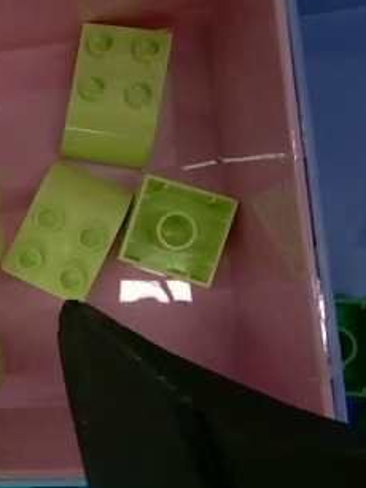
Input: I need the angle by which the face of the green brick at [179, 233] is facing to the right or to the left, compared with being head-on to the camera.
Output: Right by 9 deg.
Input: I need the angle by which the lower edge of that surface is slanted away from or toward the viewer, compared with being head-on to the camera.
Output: Toward by 5 deg.
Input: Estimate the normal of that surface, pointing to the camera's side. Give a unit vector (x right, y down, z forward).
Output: [0.16, -0.07, -0.98]
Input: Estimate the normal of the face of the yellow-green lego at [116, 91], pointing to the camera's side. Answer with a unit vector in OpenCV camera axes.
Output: [0.21, 0.01, -0.98]
